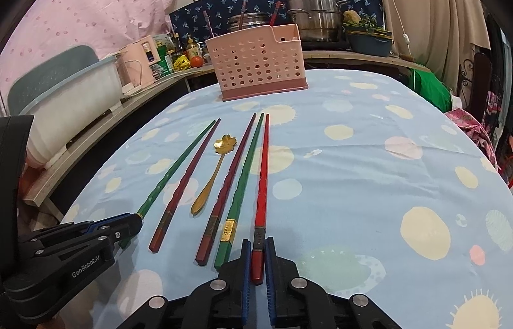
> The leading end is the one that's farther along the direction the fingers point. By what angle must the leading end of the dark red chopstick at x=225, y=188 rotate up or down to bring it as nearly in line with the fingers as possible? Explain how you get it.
Ends: upper x=255, y=113; lower x=199, y=265
Axis, lower to upper (right, down, forward): x=0.15, y=-0.59, z=0.79
Fingers: x=0.01, y=-0.10, z=1.00
Result: Turn it down by 31°.
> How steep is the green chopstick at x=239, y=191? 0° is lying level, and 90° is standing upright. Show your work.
Ends: upper x=262, y=113; lower x=219, y=270
Axis, lower to upper (right, down, forward): x=0.13, y=-0.59, z=0.80
Up: x=-0.21, y=-0.79, z=-0.58
Result: 1°.
